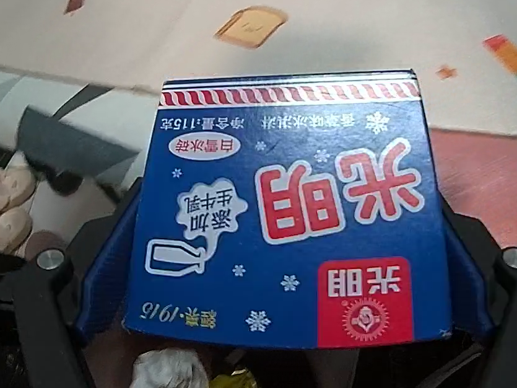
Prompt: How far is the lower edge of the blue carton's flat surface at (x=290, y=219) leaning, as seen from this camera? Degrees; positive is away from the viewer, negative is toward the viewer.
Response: -18

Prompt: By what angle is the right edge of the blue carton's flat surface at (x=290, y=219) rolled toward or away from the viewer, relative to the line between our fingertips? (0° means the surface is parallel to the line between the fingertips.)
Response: 6° toward the viewer

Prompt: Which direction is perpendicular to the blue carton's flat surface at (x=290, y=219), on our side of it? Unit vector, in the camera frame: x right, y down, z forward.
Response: [-0.15, -0.37, -0.92]

